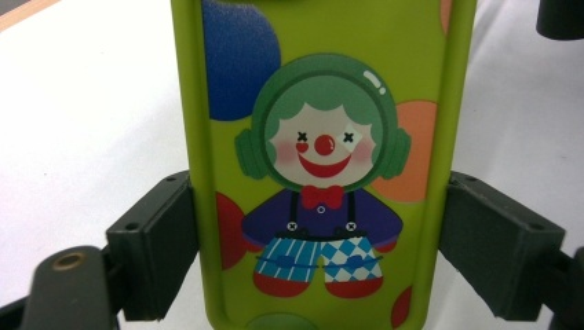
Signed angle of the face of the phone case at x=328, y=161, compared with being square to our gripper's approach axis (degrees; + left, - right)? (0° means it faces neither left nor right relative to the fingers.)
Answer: 0
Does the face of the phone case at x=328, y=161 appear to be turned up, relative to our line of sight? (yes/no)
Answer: No.
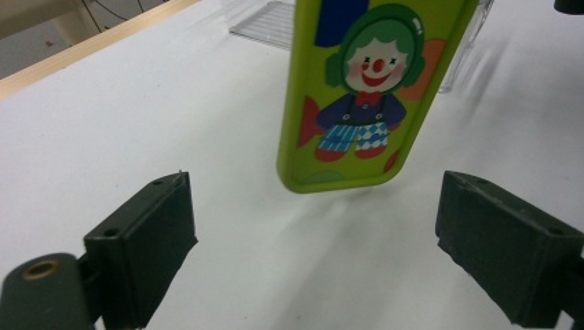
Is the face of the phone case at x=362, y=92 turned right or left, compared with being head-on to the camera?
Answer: Right.
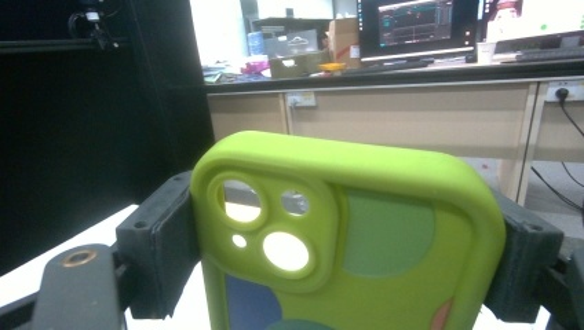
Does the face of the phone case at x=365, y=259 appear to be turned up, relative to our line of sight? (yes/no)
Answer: No.
